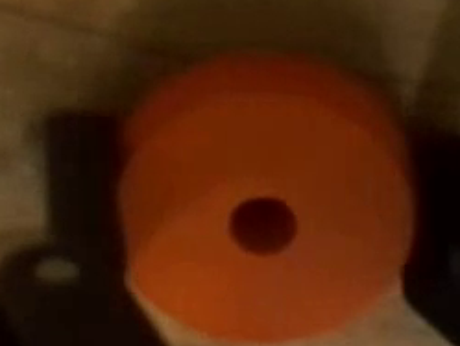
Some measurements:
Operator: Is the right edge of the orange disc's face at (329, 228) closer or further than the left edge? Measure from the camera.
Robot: Further.
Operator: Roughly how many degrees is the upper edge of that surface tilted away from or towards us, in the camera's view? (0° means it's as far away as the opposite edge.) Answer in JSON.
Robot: {"direction": "towards", "degrees": 28}
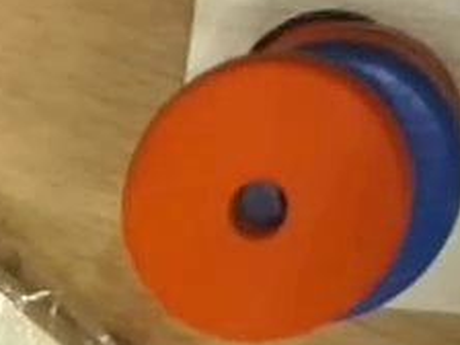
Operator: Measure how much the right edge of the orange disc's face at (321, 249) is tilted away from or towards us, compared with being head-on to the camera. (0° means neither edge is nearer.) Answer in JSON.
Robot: {"direction": "towards", "degrees": 3}
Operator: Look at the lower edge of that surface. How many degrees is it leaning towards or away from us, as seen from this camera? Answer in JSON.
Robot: {"direction": "away", "degrees": 17}
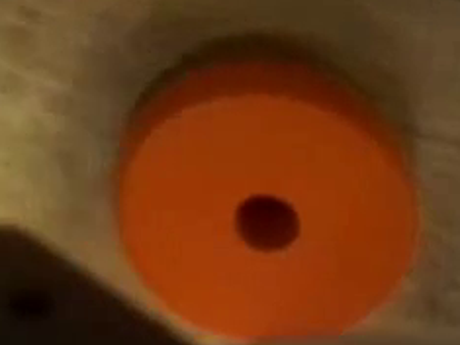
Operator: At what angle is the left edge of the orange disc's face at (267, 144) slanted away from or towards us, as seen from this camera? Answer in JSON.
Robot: {"direction": "away", "degrees": 2}
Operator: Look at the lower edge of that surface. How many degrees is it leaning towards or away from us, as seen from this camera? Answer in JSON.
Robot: {"direction": "away", "degrees": 28}
